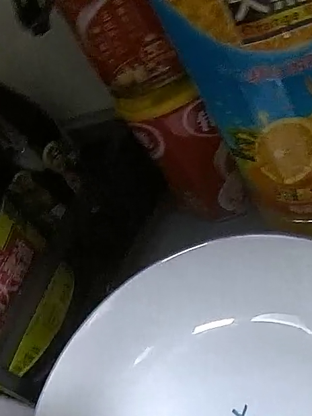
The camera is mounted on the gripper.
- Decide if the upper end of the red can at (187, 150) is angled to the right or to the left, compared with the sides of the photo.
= To the left
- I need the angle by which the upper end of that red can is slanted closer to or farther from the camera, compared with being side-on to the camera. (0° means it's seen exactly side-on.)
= Closer to the camera by 33 degrees
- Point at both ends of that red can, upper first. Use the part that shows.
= (144, 82) and (229, 220)
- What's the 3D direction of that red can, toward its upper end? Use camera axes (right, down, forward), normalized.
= [-0.49, -0.64, -0.59]
